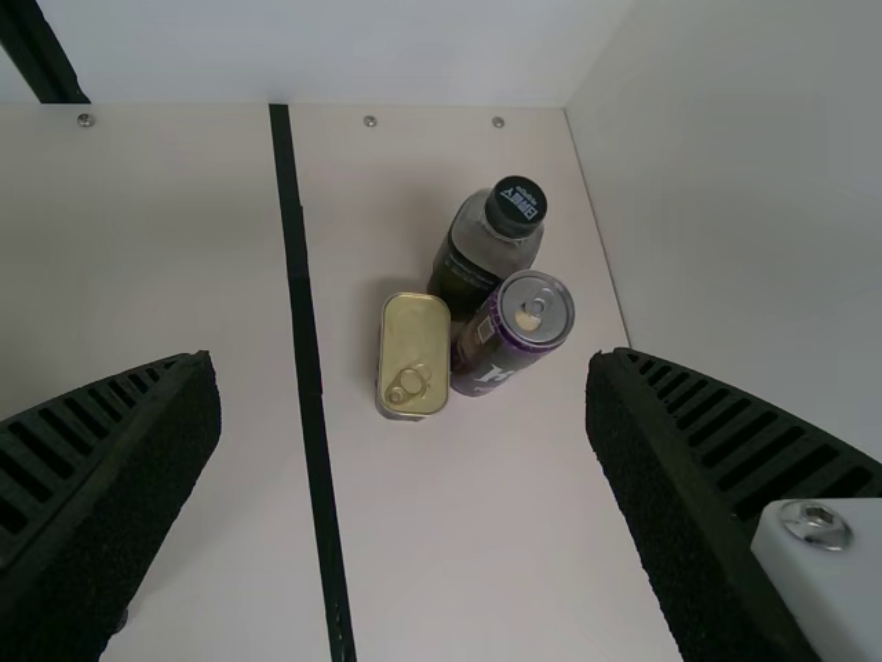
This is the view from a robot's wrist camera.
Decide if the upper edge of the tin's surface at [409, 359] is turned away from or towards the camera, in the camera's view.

away

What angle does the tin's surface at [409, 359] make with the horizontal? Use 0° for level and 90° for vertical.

3°

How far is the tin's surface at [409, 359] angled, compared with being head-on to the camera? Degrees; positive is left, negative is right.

-8

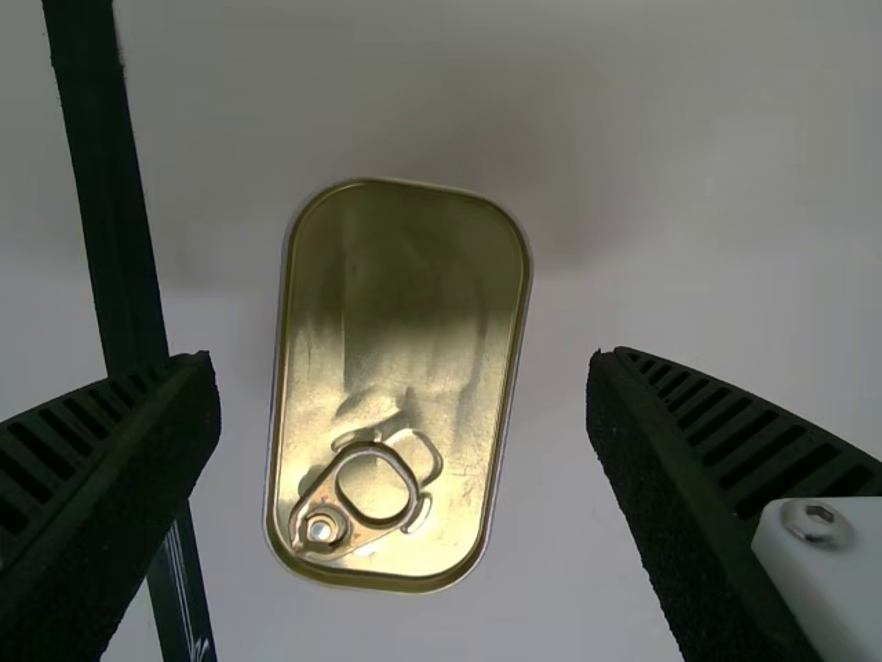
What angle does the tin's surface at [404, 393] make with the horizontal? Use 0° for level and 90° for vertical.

2°

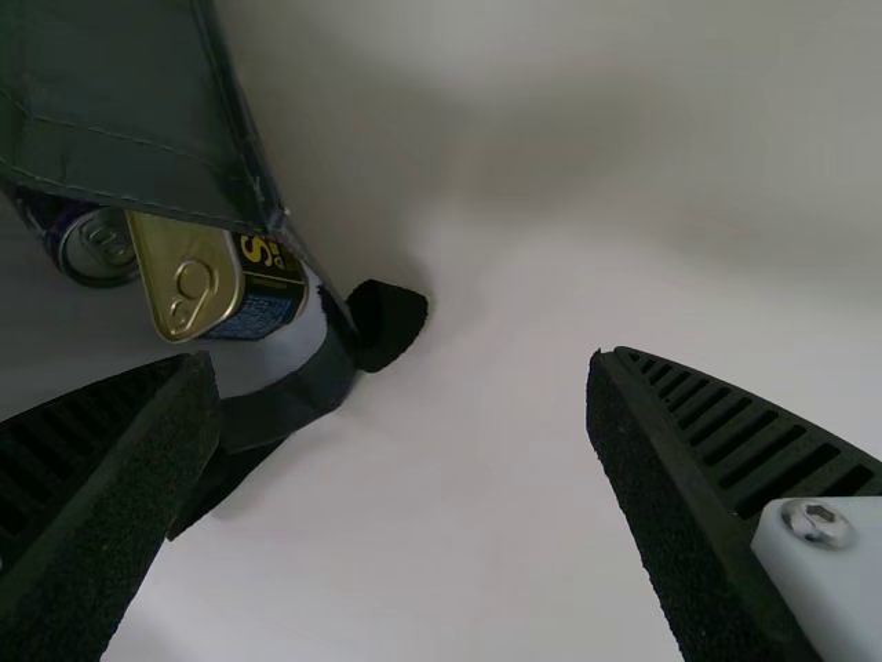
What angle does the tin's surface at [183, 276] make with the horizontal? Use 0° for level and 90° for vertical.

1°

